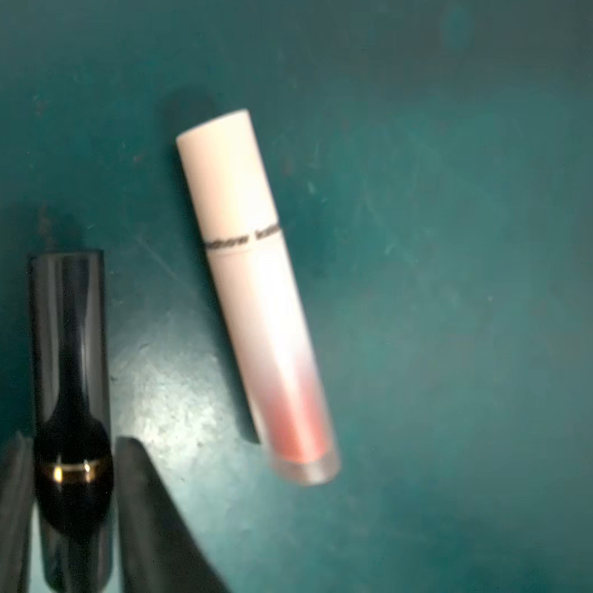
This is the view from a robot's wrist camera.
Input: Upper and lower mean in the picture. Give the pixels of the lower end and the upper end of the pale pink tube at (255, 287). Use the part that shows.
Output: (309, 484) and (208, 121)
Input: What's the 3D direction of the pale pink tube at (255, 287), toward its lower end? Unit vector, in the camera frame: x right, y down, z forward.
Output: x=0.21, y=0.93, z=0.31
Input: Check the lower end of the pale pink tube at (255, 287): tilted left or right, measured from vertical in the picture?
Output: right
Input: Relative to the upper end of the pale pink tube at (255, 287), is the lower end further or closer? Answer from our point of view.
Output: further
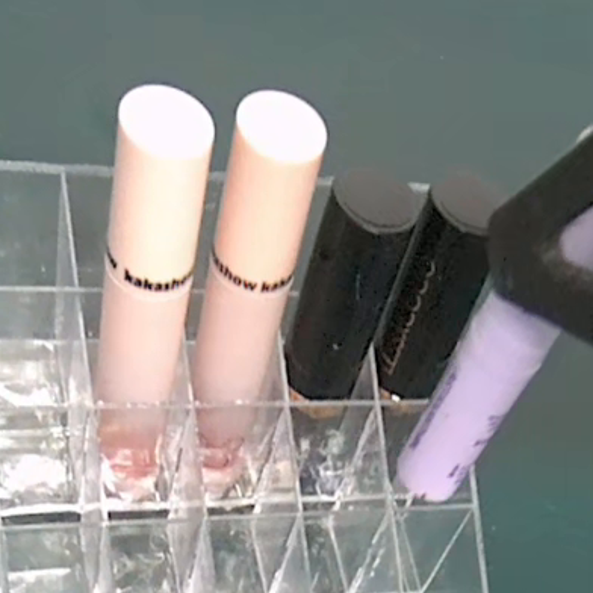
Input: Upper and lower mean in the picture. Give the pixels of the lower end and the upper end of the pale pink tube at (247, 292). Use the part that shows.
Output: (211, 465) and (290, 94)
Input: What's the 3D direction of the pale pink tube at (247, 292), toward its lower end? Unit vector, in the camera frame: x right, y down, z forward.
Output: x=-0.23, y=0.76, z=0.61
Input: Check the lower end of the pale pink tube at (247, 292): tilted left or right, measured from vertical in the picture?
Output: left
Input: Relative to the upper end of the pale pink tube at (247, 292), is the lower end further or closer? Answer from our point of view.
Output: further
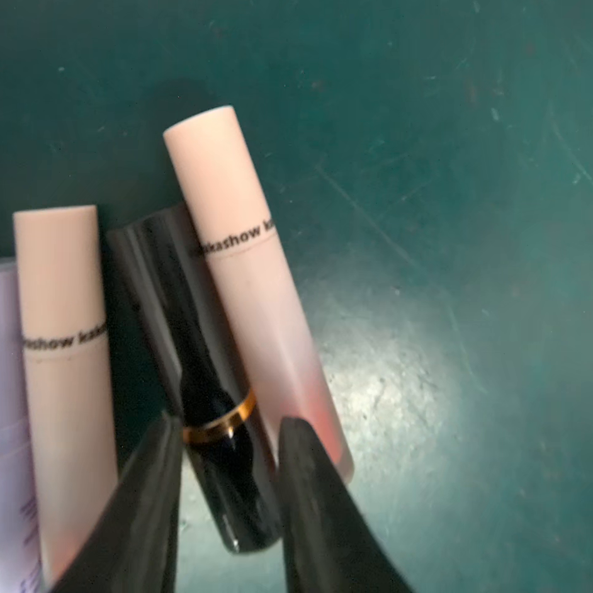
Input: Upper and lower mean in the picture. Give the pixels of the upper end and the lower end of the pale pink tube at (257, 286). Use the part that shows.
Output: (195, 115) and (330, 488)
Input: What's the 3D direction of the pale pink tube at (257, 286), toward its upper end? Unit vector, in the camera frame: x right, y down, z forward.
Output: x=-0.35, y=-0.91, z=-0.21
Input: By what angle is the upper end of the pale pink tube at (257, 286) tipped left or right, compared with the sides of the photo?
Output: left by 20°
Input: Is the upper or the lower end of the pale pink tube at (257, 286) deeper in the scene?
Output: the lower end
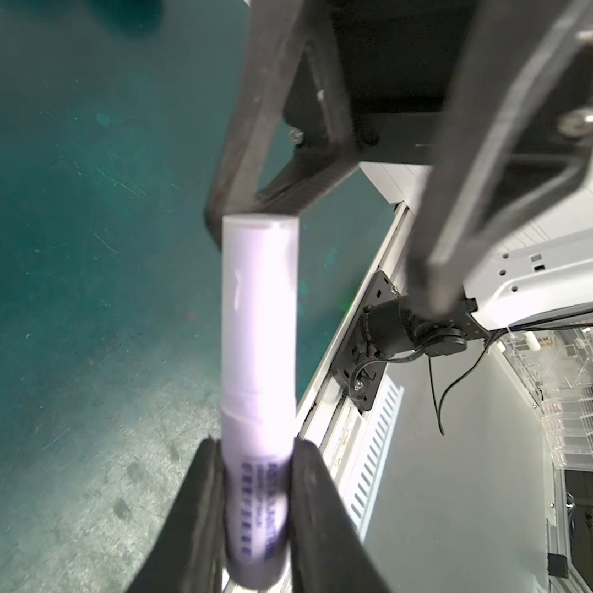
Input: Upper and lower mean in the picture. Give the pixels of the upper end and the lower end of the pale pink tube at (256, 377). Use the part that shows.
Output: (257, 214) and (255, 589)
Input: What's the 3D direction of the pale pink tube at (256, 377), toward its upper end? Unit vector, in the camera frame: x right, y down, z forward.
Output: x=0.02, y=-0.98, z=-0.18
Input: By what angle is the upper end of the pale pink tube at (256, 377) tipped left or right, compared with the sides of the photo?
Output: 0°
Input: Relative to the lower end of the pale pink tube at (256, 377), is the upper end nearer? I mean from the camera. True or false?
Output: true
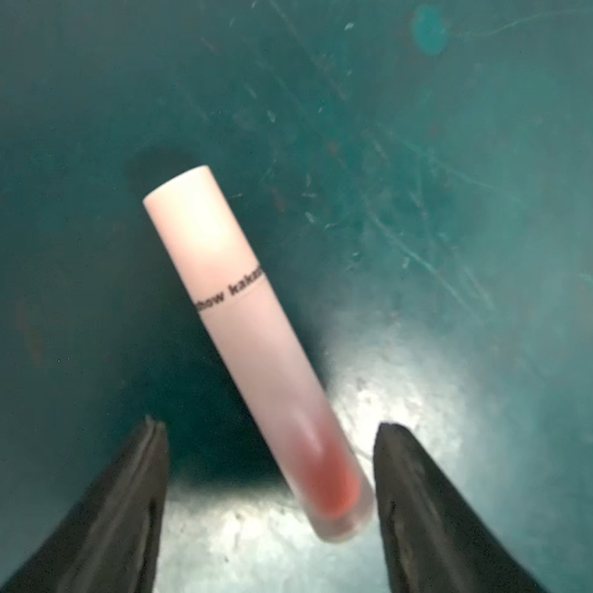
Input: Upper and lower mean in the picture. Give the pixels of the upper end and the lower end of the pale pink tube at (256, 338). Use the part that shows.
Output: (174, 177) and (355, 533)
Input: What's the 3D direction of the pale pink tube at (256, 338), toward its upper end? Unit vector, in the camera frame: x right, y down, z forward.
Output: x=-0.48, y=-0.87, z=-0.14
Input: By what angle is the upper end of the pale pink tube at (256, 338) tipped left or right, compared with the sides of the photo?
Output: left by 27°
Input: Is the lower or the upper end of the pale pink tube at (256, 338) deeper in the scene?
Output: the lower end
